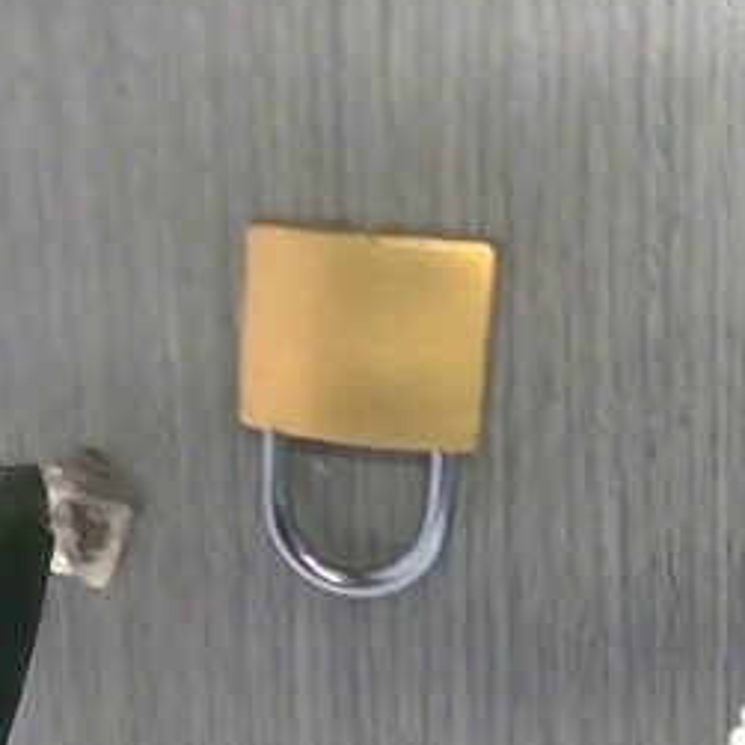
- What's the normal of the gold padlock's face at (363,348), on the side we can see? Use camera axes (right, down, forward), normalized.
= [-0.21, 0.20, -0.96]
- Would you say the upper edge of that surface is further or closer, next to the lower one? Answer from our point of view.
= Closer
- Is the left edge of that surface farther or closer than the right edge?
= Farther
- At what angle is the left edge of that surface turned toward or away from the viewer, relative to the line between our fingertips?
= 9° away
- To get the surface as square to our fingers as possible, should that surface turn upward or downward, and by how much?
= Turn it 40° down
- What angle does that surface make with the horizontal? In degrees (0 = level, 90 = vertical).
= 1°
